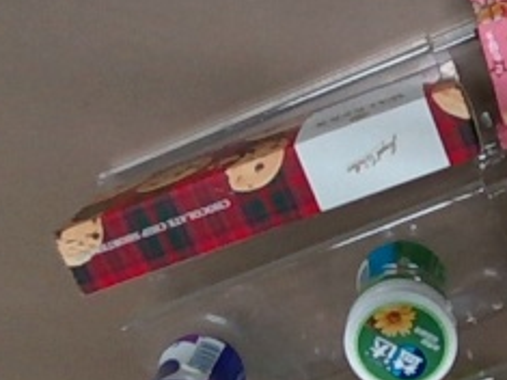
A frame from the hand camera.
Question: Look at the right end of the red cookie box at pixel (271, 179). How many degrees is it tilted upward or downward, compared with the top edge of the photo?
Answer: Up by 22 degrees

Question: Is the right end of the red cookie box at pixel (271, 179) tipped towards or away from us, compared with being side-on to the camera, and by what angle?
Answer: Towards by 14 degrees

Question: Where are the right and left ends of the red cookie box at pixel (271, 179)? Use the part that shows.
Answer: (467, 101) and (62, 261)

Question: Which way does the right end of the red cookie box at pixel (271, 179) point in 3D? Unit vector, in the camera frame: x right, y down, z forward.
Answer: x=0.90, y=-0.36, z=-0.25

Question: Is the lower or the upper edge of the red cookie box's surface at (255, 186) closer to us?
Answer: Upper

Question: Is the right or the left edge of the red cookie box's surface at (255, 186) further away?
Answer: Left

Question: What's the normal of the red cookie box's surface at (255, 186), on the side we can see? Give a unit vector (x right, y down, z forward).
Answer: x=-0.18, y=0.26, z=-0.95

